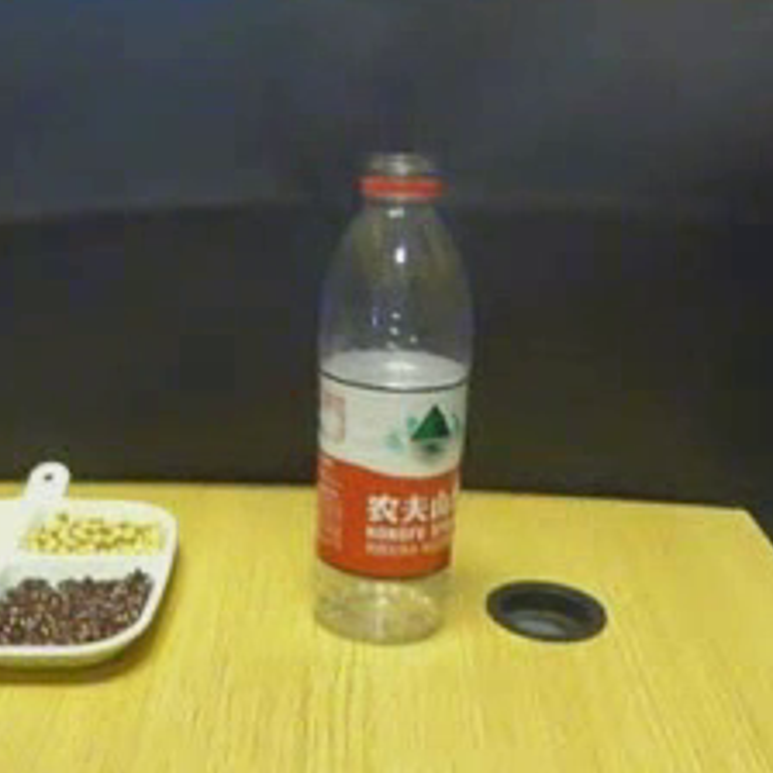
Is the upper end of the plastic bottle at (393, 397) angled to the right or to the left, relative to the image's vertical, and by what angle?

2° to the right

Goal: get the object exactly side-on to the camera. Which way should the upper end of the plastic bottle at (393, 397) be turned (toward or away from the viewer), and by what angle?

turn it 6° away from the viewer

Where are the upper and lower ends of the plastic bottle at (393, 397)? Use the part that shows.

(396, 153) and (377, 641)

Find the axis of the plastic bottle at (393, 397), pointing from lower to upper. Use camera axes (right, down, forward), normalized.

[0.05, -0.99, -0.09]

